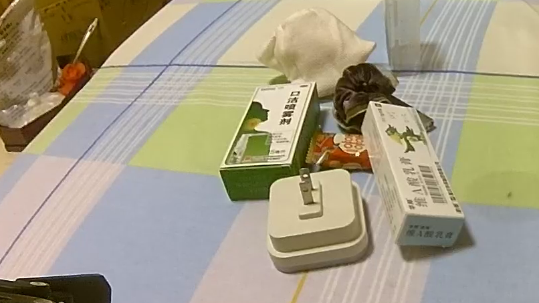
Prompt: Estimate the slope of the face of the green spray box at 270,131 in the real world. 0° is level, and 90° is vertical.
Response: 2 degrees.

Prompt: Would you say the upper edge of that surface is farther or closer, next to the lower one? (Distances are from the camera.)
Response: Farther.

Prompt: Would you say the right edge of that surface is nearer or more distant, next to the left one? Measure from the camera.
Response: Nearer.

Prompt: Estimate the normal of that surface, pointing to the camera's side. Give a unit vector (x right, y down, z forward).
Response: (-0.23, -0.79, -0.57)

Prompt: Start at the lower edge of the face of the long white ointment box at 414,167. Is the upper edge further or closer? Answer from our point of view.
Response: Further.

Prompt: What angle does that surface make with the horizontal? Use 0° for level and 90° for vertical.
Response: 23 degrees.

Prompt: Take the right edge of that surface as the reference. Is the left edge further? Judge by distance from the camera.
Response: No.

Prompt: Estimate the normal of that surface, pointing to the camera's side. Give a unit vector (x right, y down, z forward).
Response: (0.14, -0.81, -0.58)

